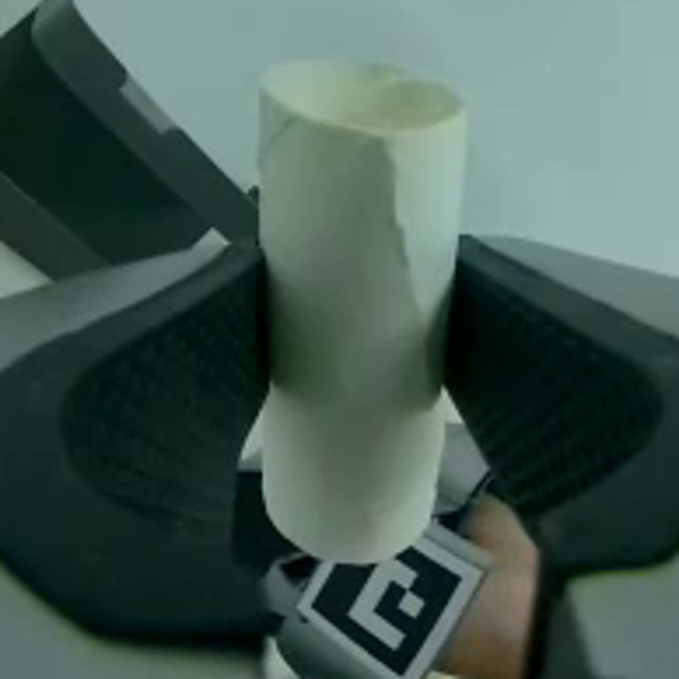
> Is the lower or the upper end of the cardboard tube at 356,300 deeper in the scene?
lower
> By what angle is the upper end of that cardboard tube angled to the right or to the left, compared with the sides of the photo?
right by 2 degrees
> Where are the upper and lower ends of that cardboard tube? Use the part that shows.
363,67 and 344,562
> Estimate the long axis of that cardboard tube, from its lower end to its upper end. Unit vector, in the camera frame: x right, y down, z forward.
[0.02, -0.71, -0.71]
